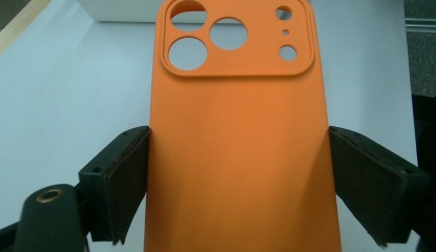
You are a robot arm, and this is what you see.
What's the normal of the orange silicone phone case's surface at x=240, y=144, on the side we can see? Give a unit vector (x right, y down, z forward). x=0.02, y=-0.19, z=-0.98
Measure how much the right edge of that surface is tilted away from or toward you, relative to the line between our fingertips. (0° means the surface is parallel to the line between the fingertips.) 0 degrees
